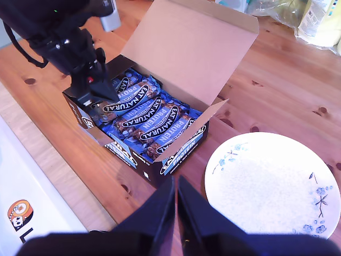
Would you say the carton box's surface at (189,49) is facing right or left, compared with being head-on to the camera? left
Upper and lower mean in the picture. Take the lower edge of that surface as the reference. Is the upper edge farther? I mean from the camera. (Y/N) Y
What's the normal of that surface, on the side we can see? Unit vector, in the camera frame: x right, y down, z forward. x=-0.39, y=-0.21, z=-0.90
